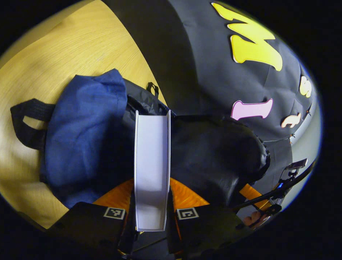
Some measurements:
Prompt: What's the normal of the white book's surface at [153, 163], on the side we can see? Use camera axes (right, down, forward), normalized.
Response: x=0.13, y=-0.22, z=-0.97

